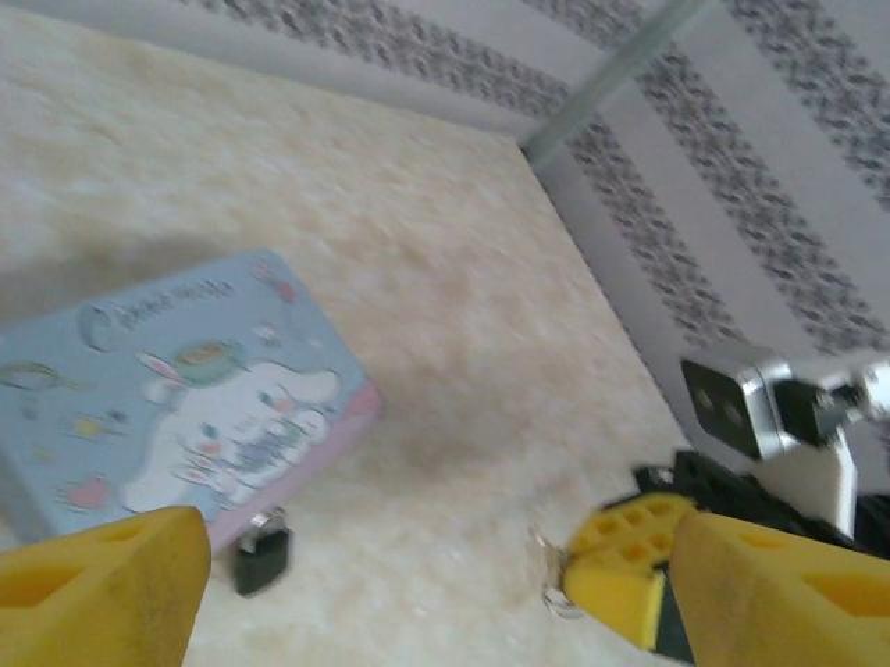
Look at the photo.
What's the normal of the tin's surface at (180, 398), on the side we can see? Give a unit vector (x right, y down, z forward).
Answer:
[0.61, -0.47, -0.64]
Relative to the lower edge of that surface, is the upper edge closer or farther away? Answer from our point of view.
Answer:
farther away
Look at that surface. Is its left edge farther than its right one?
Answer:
no
